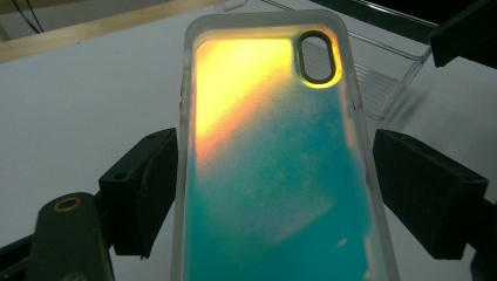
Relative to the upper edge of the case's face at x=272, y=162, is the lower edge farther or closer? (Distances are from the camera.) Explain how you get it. Normal (right, down, forward): x=-0.03, y=-0.31, z=-0.95
Result: closer
